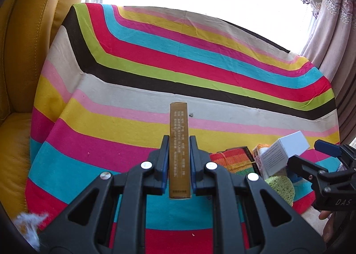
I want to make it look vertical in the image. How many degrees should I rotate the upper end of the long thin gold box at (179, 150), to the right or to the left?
0°.
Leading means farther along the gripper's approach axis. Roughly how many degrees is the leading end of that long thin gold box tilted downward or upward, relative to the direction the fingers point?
Upward by 40°.
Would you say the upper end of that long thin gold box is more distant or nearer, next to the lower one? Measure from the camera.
More distant.
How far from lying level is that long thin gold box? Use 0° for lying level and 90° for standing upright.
14°.
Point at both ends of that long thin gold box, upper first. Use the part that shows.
(179, 102) and (179, 198)
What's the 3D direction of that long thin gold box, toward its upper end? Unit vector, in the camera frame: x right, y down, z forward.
(0.00, -0.91, 0.42)
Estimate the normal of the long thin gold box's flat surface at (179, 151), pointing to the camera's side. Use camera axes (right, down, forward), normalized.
(-0.06, -0.42, -0.91)
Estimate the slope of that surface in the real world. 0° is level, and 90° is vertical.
20°.
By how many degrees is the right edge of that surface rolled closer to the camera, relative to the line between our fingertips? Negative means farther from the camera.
4
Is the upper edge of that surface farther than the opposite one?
Yep.
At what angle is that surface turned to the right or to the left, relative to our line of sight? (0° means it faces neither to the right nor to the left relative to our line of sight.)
To the left by 3°.
